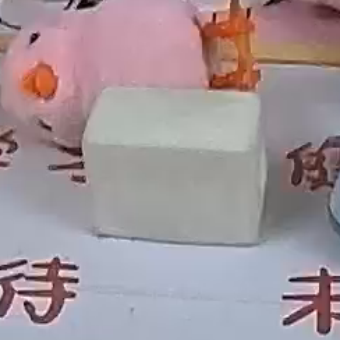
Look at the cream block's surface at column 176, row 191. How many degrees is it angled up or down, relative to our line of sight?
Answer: 41 degrees down
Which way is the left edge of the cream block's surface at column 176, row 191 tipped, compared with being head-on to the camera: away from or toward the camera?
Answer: Away
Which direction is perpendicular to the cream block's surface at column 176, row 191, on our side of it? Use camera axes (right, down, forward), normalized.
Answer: [-0.13, 0.63, -0.76]
